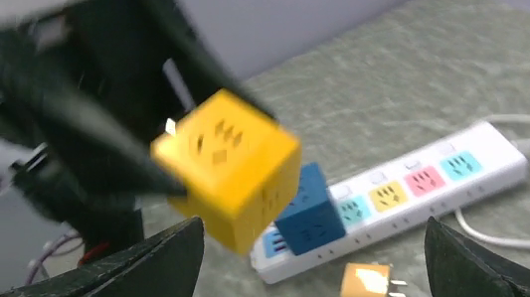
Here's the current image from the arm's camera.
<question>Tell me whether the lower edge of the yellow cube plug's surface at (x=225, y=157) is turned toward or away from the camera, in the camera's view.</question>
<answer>Toward</answer>
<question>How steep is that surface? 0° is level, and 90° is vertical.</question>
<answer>29 deg</answer>
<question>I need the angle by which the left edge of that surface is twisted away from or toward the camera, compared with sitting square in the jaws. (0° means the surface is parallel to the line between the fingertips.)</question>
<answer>10 deg toward</answer>
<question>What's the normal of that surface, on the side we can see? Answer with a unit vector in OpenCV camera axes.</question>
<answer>[0.04, -0.57, -0.82]</answer>
